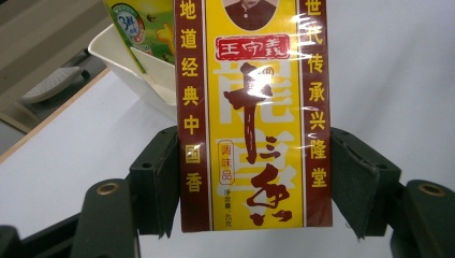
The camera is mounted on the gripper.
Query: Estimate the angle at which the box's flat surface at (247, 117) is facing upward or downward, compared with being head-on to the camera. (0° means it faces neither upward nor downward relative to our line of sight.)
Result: 1 deg downward.
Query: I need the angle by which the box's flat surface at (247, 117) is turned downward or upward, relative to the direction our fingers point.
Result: 14 deg upward.
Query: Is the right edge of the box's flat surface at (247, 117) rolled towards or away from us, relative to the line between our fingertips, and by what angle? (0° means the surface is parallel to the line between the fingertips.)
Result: 0 deg.
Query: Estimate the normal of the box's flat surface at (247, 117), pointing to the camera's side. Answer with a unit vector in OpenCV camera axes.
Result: (0.01, 0.06, -1.00)
